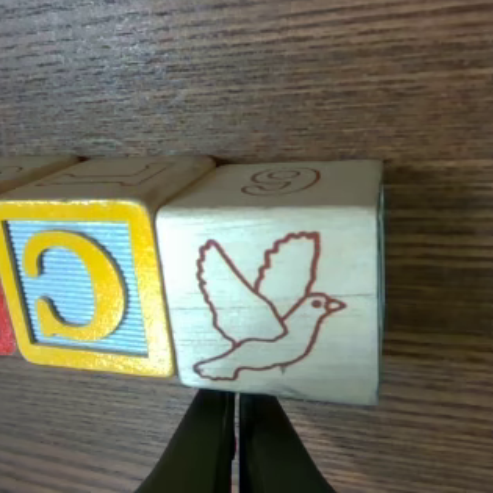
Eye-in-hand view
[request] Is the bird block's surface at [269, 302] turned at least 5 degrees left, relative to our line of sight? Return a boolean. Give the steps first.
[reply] Normal (right, down, forward): x=-0.26, y=0.37, z=-0.89
Result: true
